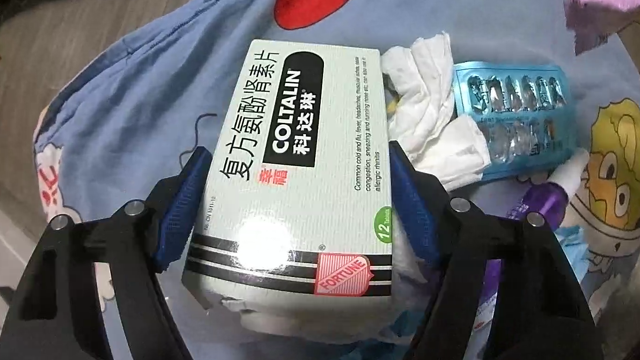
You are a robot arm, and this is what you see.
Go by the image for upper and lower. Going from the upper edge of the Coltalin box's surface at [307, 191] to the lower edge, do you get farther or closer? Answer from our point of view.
closer
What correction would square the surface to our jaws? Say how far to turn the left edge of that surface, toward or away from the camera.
turn it toward the camera by 3°
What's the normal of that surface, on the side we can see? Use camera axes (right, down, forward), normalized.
x=0.02, y=-0.41, z=-0.91
